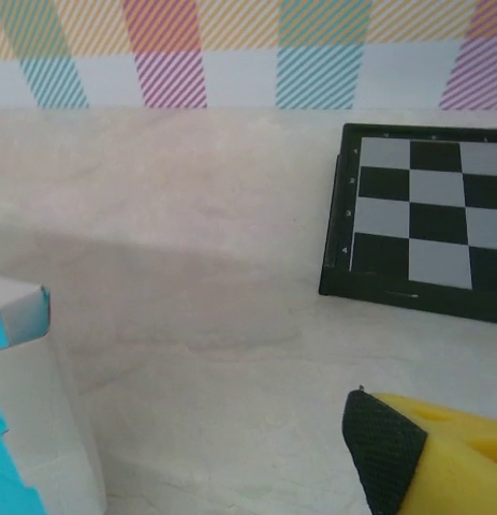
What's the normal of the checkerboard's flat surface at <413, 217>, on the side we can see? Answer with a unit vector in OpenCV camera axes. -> (-0.01, -0.58, -0.81)
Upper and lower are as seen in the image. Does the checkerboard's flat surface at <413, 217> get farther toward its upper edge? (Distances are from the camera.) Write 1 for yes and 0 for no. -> 1
